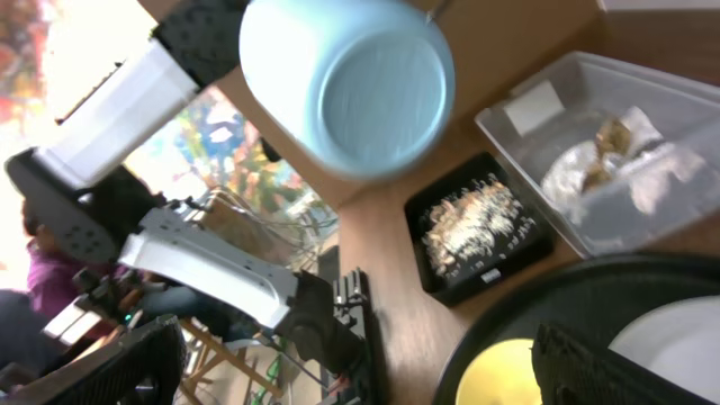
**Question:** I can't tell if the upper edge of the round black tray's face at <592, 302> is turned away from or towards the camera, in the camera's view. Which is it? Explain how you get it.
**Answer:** Normal (right, down, forward): x=-0.62, y=-0.67, z=-0.41
Result: away

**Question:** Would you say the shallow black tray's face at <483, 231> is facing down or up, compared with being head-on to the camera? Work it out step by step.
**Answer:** Normal (right, down, forward): x=-0.60, y=-0.68, z=-0.41
Result: up

